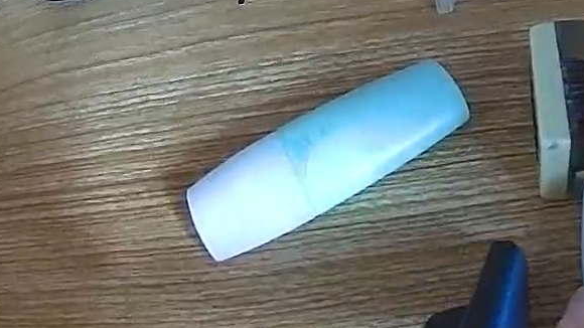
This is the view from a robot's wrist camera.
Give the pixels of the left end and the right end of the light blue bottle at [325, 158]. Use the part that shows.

[197, 237] and [457, 81]

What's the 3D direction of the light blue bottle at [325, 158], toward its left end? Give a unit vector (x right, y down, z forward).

(-0.86, 0.50, 0.00)

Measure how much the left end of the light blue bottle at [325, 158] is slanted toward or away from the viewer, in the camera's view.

3° toward the viewer

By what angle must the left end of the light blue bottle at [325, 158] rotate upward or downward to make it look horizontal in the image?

turn it 31° upward

